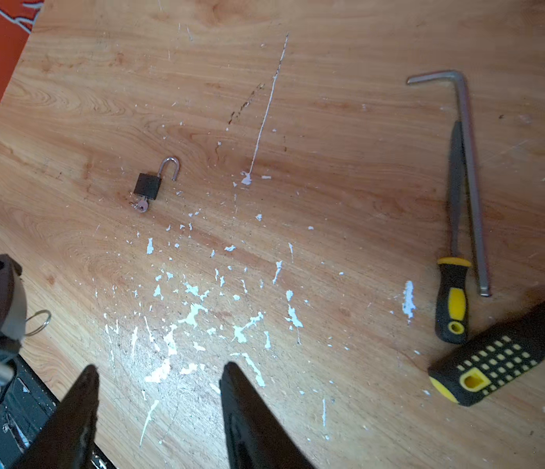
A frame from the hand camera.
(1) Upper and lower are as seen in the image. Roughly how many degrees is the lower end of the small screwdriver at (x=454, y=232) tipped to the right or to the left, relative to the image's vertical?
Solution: To the left by 1°.
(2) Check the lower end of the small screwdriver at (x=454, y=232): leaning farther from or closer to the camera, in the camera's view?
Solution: Closer to the camera.
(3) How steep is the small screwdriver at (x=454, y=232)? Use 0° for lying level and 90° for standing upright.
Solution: 6°.
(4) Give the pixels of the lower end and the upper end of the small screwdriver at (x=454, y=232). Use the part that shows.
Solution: (x=451, y=343) and (x=457, y=121)
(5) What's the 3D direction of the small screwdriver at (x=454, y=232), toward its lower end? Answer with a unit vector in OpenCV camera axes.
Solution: [-0.17, 0.95, -0.28]
